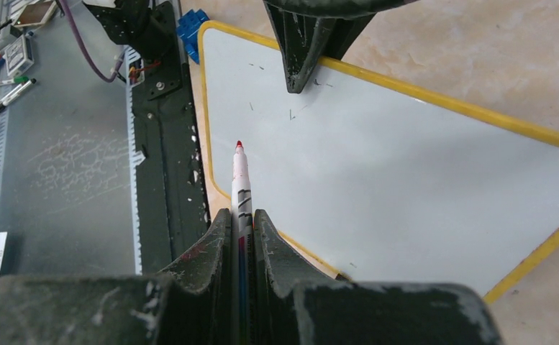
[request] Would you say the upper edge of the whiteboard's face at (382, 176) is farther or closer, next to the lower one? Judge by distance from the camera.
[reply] closer
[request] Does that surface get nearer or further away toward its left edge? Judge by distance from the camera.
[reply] further away
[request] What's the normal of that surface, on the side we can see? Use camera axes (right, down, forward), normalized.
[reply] x=-0.62, y=0.48, z=-0.62
